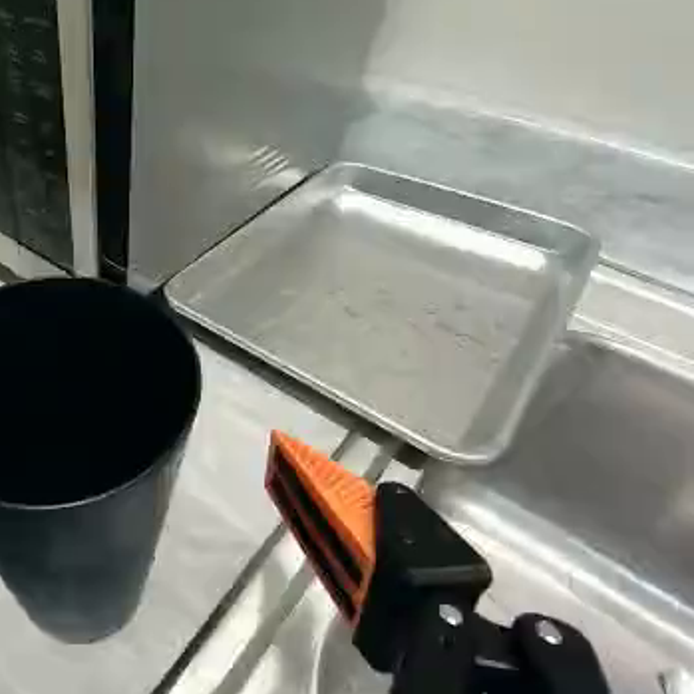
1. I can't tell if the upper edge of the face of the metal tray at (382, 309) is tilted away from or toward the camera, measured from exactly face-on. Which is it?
away
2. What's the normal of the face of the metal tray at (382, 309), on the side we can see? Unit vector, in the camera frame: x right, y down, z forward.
[0.30, -0.70, -0.64]
